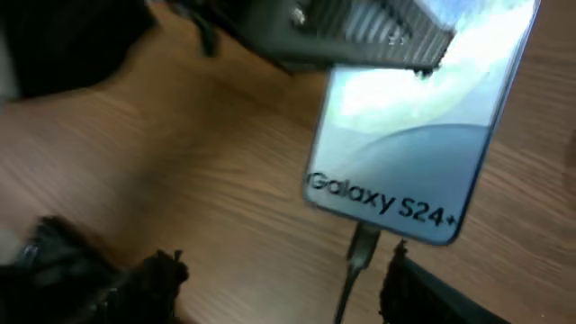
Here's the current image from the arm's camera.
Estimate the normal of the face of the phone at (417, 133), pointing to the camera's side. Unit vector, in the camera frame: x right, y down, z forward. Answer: (-0.30, 0.17, -0.94)
